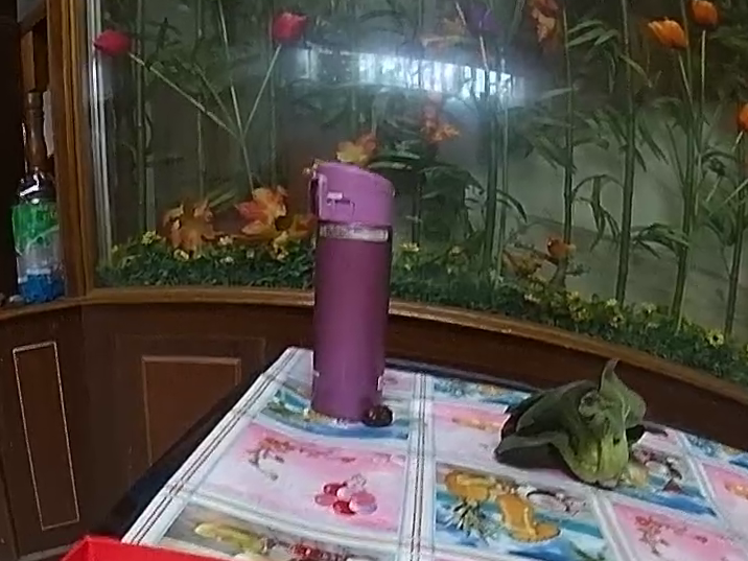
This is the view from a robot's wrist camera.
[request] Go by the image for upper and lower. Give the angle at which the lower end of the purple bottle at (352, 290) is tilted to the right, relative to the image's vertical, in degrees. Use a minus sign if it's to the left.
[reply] -2
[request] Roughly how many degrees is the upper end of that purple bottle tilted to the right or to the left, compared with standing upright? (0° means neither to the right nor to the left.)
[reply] Left by 2°.
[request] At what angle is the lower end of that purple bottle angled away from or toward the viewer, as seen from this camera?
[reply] Away by 8°.
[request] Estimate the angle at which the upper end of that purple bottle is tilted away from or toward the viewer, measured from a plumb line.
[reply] Toward by 1°.
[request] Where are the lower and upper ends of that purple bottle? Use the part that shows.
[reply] (345, 420) and (355, 163)
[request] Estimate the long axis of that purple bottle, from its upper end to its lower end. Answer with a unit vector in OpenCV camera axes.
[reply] [-0.08, 0.99, 0.12]
